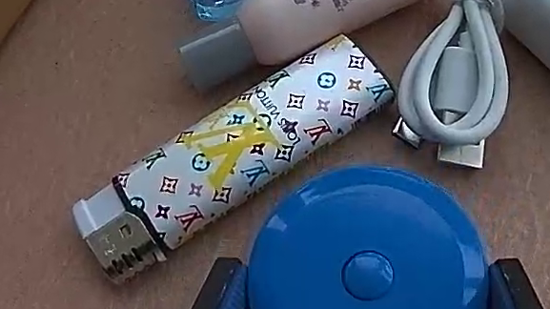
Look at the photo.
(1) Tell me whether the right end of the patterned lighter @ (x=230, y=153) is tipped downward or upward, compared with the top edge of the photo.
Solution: upward
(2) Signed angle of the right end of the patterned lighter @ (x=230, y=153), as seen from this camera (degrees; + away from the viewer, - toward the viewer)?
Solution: 3
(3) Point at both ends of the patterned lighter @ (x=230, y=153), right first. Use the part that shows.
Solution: (x=372, y=57) and (x=91, y=252)
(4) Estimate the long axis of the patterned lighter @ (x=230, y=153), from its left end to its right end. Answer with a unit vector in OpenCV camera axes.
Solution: (0.82, -0.57, 0.11)
